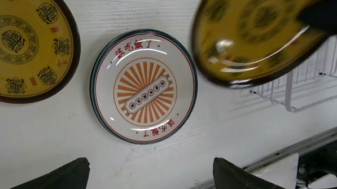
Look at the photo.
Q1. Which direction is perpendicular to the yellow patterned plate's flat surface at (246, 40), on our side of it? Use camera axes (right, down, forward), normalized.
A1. x=0.20, y=0.54, z=-0.82

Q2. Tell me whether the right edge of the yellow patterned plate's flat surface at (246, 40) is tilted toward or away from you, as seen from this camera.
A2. away

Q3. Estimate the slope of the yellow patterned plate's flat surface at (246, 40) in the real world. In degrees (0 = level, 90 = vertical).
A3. 29 degrees

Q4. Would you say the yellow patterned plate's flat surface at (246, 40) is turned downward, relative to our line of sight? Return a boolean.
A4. true

